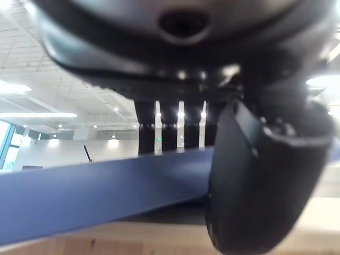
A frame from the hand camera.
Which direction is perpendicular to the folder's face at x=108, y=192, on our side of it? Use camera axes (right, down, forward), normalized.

(0.15, -0.46, -0.87)

